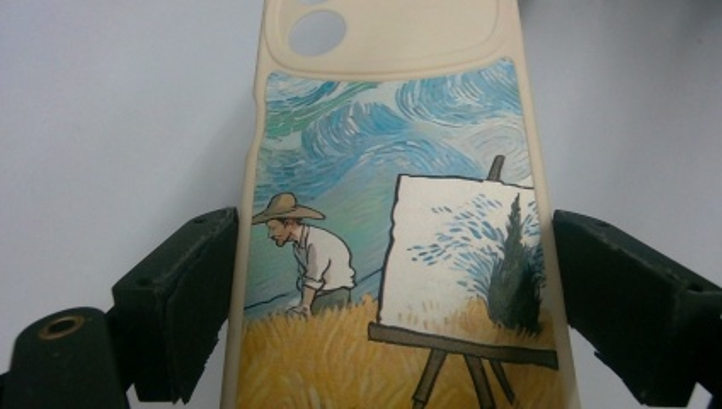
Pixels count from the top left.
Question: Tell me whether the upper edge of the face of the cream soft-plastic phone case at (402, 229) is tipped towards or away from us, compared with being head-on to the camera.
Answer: Away.

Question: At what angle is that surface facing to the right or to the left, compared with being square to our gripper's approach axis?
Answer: Left by 1 degree.

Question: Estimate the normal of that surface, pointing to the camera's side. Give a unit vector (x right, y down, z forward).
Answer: [-0.02, -0.32, -0.95]

